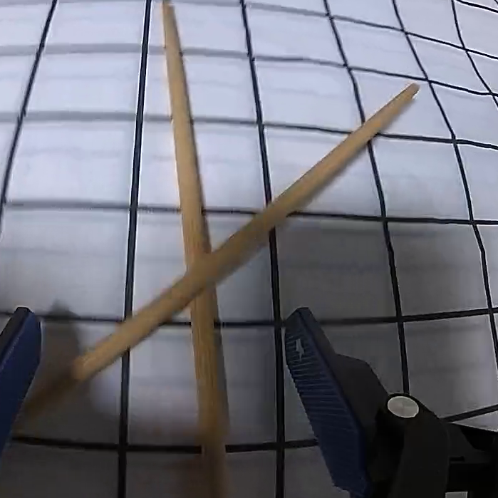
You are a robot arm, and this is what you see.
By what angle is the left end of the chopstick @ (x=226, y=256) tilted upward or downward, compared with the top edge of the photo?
40 degrees downward.
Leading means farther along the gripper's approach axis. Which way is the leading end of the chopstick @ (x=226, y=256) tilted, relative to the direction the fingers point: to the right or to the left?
To the right.
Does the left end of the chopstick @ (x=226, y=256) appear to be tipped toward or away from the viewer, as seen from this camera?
Toward the viewer.
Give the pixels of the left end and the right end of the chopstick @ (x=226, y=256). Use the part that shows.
(x=22, y=413) and (x=417, y=85)
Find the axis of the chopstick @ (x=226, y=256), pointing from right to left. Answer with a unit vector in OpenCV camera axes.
x=-0.69, y=0.59, z=-0.41
